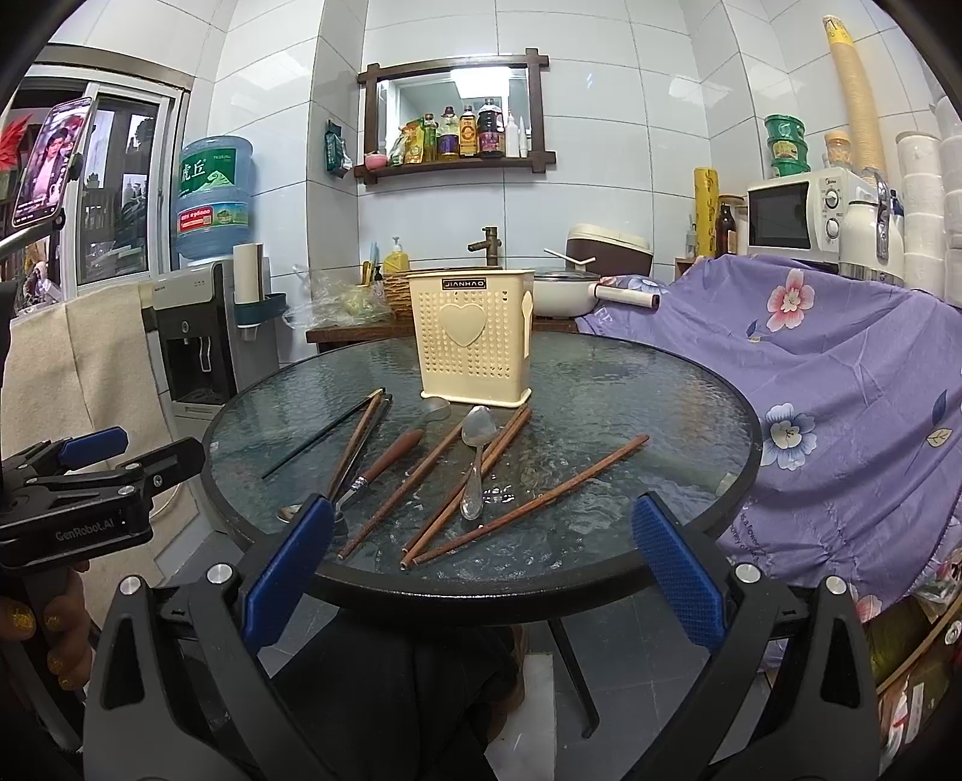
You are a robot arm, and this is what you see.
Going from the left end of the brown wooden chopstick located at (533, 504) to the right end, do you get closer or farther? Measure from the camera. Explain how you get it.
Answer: Ends: right (648, 436); left (413, 563)
Axis, left to right (right, down, forward): [0.82, -0.24, 0.51]
Result: Farther
